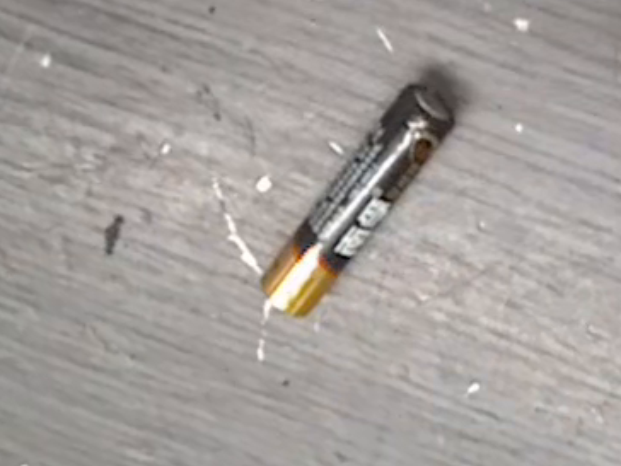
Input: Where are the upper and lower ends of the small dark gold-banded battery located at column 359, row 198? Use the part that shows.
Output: column 440, row 88 and column 274, row 313
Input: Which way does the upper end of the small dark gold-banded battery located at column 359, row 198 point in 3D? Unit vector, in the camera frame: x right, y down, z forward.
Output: [0.55, -0.73, -0.40]
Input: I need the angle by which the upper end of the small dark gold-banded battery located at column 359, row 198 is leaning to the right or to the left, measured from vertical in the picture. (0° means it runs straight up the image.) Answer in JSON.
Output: {"direction": "right", "degrees": 36}
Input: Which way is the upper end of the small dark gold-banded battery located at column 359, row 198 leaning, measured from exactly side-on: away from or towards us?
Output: Towards
